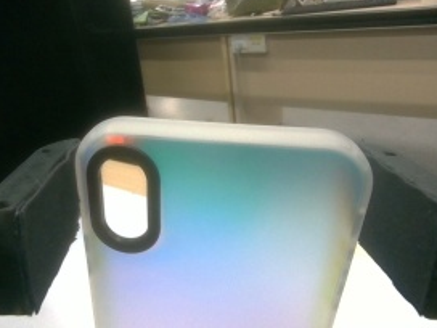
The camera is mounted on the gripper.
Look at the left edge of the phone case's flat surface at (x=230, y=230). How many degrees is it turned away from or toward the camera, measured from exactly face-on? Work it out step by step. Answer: Normal (right, down, forward): [0.03, 0.40, -0.92]
Result: Toward by 3 degrees
